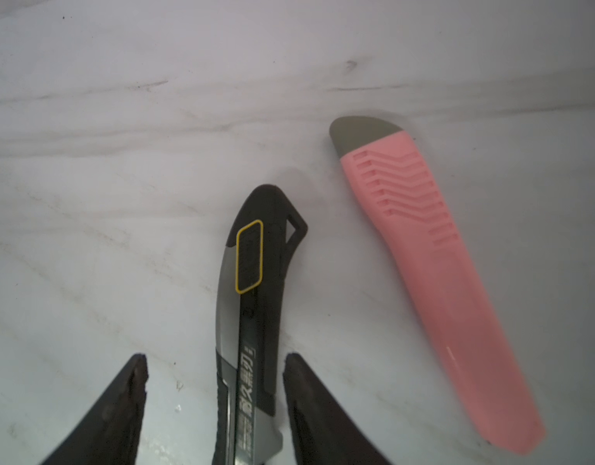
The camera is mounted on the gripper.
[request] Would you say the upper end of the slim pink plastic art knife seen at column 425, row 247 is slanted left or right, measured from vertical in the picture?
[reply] left
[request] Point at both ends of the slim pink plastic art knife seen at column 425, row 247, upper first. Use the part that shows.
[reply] column 355, row 107 and column 529, row 453
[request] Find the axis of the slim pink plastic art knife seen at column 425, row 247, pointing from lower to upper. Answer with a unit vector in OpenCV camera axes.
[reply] x=-0.40, y=-0.92, z=-0.02
